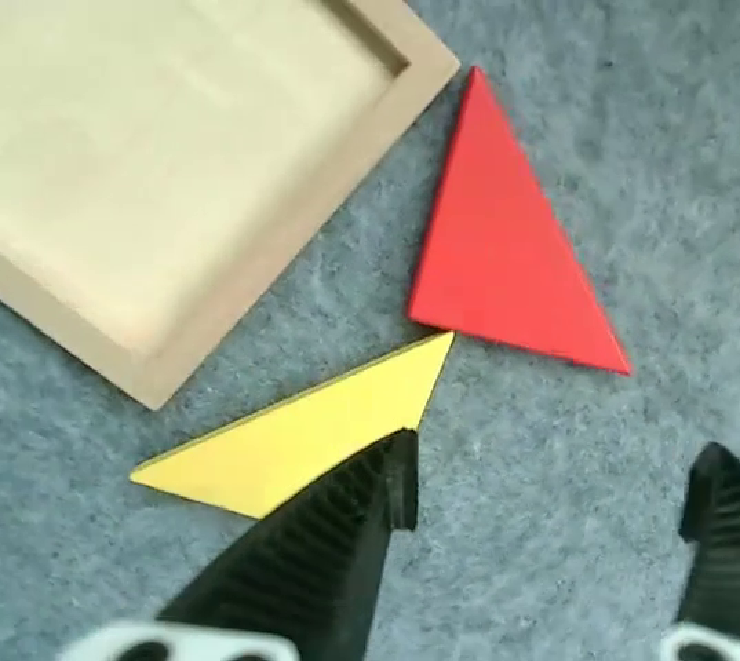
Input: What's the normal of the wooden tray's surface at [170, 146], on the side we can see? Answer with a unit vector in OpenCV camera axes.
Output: (0.03, 0.18, -0.98)
